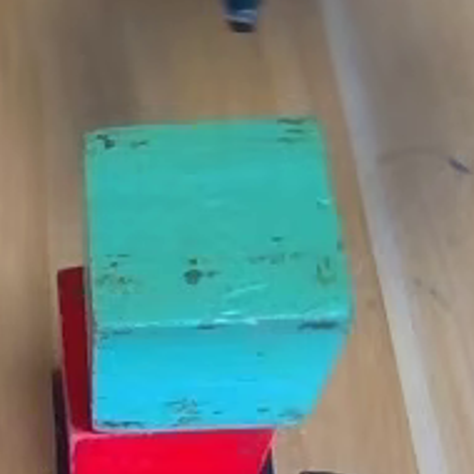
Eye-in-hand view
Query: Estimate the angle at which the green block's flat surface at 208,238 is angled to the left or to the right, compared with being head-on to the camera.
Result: Right by 5 deg
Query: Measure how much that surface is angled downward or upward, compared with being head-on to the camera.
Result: Up by 37 deg
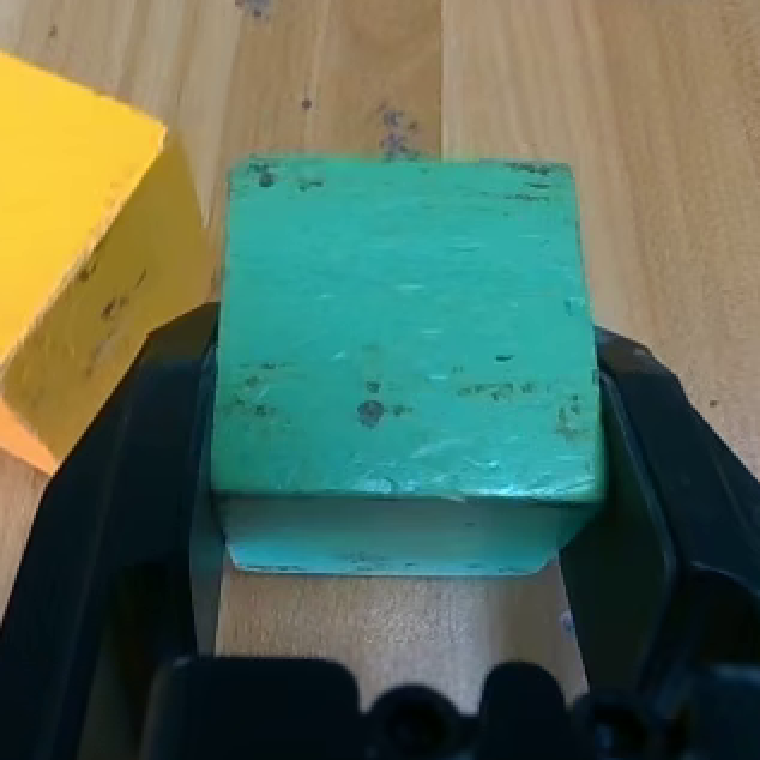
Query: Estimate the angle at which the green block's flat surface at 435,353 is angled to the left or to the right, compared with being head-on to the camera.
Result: Right by 6 deg
